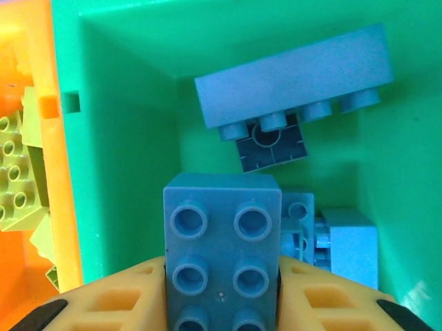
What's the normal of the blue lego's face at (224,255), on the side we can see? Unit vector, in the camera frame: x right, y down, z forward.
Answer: (-0.04, 0.09, -0.99)
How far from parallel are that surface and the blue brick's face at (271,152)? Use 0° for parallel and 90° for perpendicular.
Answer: 6°
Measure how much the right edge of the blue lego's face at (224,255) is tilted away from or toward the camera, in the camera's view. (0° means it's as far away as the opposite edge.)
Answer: toward by 2°
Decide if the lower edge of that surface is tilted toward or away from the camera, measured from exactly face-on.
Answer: away
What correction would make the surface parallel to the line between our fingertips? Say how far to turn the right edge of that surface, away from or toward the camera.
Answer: turn it away from the camera by 2°
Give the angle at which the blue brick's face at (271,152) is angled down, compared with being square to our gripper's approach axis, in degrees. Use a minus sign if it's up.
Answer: -17
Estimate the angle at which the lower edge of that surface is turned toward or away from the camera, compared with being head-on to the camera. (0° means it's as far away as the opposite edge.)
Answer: away by 5°
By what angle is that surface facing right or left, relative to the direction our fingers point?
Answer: left by 8°
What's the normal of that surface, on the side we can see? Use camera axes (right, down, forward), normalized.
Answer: (-0.14, 0.14, -0.98)
